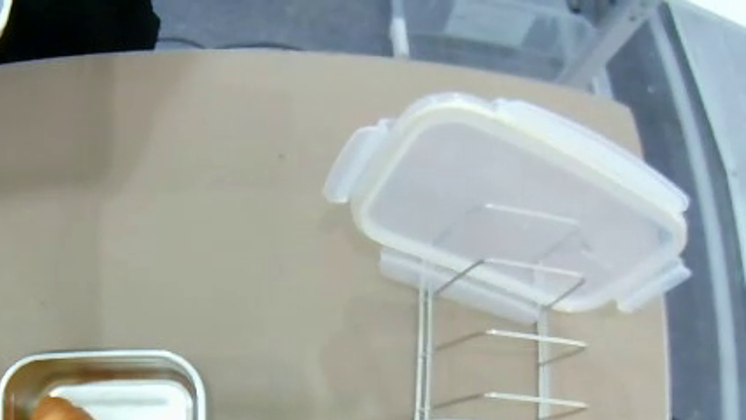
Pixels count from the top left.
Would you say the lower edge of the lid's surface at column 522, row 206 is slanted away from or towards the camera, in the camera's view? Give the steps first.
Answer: Normal (right, down, forward): [-0.11, 0.83, -0.54]
Result: away from the camera
